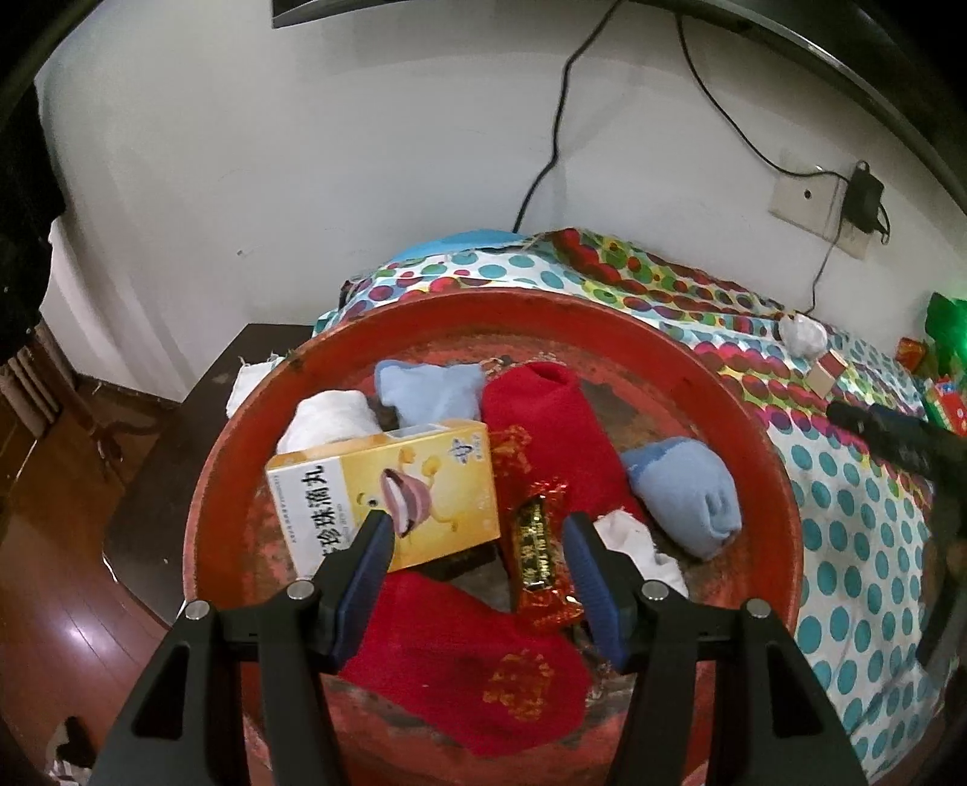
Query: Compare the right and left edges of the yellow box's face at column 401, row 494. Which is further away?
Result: right
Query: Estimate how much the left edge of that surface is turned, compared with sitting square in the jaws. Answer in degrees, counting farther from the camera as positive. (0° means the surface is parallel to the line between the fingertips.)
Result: -24
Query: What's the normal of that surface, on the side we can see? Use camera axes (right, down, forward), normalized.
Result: (0.44, 0.01, -0.90)
